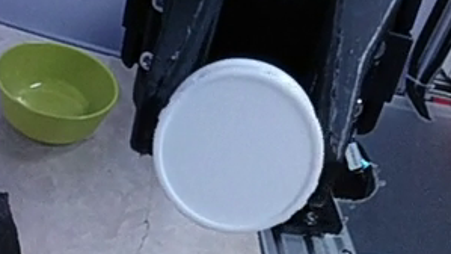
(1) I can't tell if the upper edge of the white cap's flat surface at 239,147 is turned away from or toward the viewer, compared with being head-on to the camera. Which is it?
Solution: Toward
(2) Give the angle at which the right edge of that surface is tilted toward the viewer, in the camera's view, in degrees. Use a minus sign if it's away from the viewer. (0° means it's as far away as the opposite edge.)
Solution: 2
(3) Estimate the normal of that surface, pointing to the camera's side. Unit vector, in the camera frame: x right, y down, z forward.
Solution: [-0.07, 0.14, -0.99]
